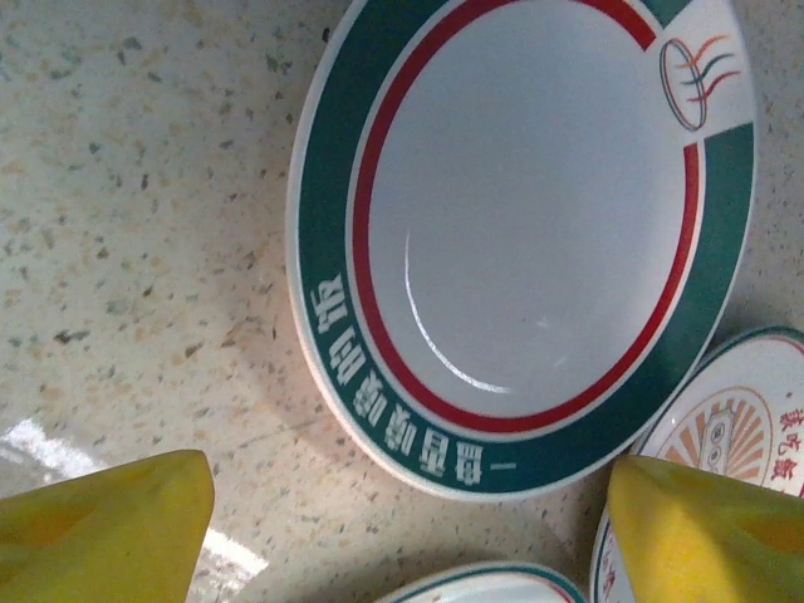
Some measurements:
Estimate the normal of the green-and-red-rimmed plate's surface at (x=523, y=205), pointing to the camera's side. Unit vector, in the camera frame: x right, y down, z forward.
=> (0.45, 0.23, -0.86)
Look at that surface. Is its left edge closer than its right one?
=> yes
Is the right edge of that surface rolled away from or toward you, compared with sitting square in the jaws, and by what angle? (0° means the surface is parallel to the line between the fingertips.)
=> away by 28°
